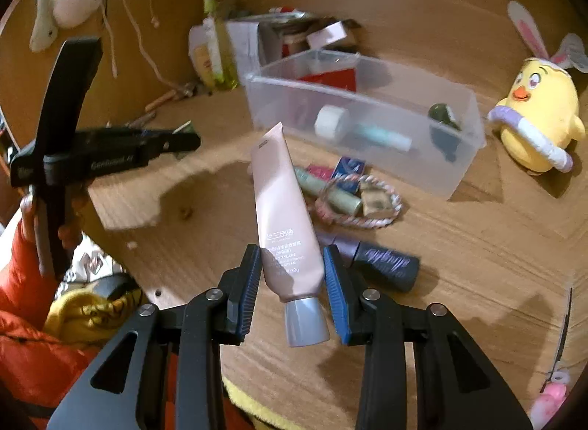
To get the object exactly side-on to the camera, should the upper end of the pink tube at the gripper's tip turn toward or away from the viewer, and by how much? turn it 33 degrees toward the viewer
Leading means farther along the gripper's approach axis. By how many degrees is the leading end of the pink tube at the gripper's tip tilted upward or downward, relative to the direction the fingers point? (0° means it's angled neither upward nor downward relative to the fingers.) 40 degrees up
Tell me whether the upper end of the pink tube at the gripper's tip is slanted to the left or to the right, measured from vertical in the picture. left
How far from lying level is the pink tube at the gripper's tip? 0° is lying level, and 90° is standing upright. 8 degrees
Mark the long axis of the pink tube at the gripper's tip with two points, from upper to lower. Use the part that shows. x=265, y=125 and x=309, y=345
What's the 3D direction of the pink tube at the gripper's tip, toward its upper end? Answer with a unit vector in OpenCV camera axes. x=-0.20, y=-0.84, z=0.50
